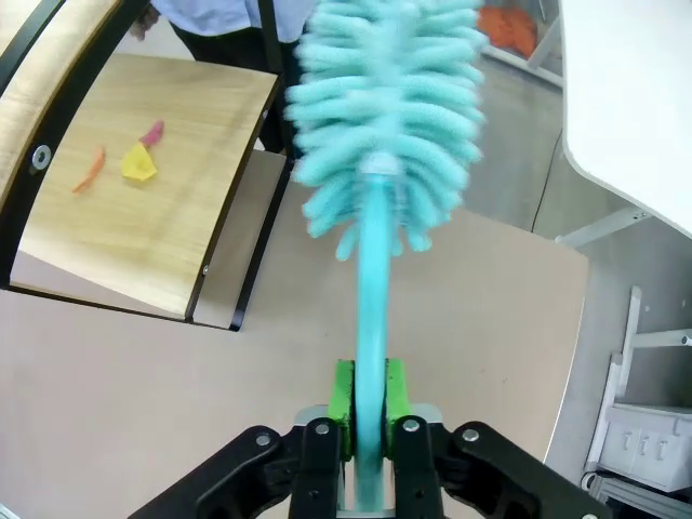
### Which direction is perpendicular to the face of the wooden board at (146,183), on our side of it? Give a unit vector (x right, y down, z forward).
(0.05, -0.21, -0.98)

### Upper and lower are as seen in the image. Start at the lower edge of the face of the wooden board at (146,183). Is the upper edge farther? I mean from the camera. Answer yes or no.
yes

